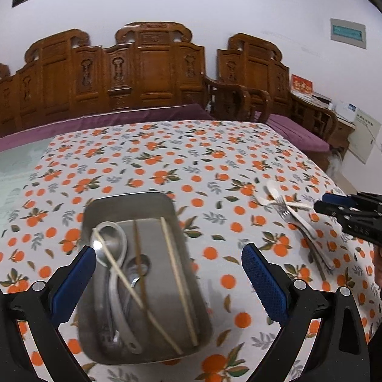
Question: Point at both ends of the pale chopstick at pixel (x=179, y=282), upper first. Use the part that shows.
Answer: (x=162, y=217) and (x=196, y=346)

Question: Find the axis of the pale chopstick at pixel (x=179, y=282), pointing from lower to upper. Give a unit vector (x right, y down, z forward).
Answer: (-0.29, -0.65, 0.70)

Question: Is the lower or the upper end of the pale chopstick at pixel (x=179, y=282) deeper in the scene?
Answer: The upper end.

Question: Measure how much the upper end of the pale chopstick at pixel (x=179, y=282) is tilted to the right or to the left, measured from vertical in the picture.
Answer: To the left by 15 degrees.

